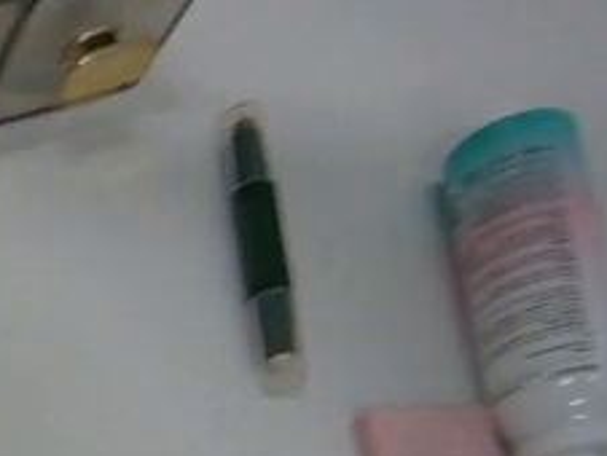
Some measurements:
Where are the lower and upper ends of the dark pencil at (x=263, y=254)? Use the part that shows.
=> (x=287, y=393) and (x=237, y=106)
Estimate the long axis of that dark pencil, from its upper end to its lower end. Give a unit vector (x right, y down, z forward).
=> x=0.21, y=0.85, z=-0.49
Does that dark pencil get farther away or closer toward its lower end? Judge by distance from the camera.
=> Closer
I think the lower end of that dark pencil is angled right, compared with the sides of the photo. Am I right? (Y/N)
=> Y
